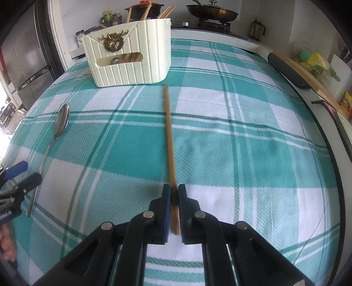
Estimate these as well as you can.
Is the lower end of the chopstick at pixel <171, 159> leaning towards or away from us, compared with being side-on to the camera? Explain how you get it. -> Ends: lower <177, 235>; upper <166, 83>
Axis, upper to lower (right, down, forward): [0.08, 0.81, -0.58]
Result: towards
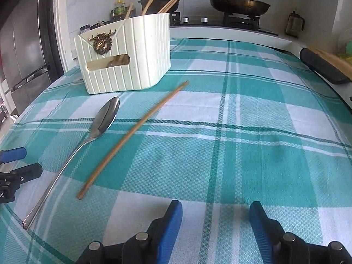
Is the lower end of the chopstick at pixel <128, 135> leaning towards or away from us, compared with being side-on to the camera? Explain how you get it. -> Ends: lower <78, 198>; upper <188, 81>
Axis, upper to lower (right, down, forward): [-0.49, 0.61, -0.62]
Result: towards
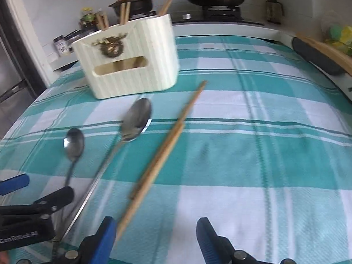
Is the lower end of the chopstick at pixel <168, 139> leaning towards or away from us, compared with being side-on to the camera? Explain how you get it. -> Ends: lower <130, 199>; upper <206, 80>
Axis, upper to lower (right, down, forward): [-0.40, 0.64, -0.66]
Result: towards
